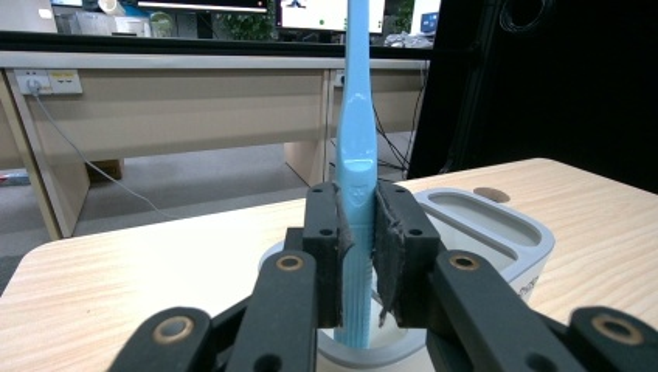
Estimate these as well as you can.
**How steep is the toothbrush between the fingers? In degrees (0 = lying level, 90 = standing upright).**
75°

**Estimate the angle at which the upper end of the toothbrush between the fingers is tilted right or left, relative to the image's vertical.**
0°

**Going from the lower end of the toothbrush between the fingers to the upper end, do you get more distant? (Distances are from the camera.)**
Nope

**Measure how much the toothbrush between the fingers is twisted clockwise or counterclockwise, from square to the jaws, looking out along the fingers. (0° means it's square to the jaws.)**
Counterclockwise by 2°

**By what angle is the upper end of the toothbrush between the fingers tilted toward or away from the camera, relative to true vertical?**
Away by 14°

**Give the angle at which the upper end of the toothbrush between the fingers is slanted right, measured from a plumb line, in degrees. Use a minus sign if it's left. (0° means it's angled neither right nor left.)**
-6

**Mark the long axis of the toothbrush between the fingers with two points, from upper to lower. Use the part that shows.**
(356, 0) and (359, 348)

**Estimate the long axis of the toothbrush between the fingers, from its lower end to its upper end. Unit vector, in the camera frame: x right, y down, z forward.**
(-0.02, -0.98, -0.18)

